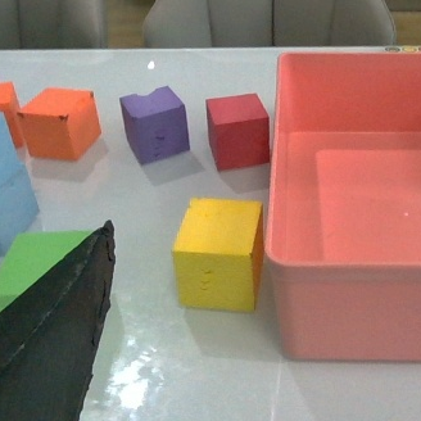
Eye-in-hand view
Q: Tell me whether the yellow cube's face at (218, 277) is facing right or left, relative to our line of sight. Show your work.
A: Normal (right, down, forward): [-0.21, 0.64, -0.74]
Result: Left
